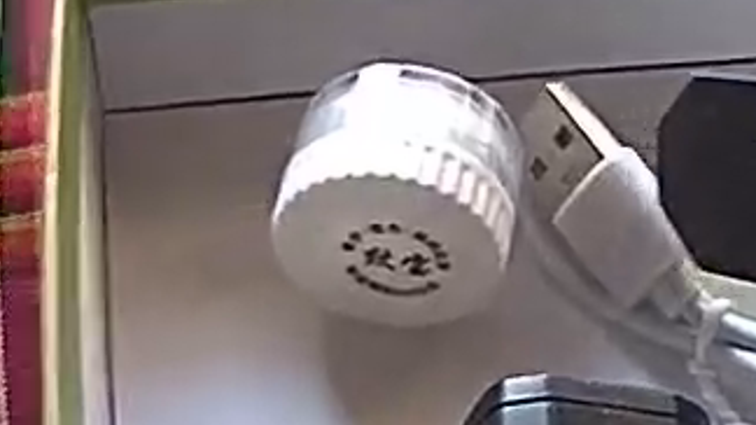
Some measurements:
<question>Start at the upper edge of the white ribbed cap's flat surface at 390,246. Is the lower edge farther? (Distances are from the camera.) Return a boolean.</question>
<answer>True</answer>
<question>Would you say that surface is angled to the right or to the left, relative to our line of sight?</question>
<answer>Left.</answer>
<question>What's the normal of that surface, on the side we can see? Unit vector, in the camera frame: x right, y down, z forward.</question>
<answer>(-0.15, 0.70, -0.69)</answer>
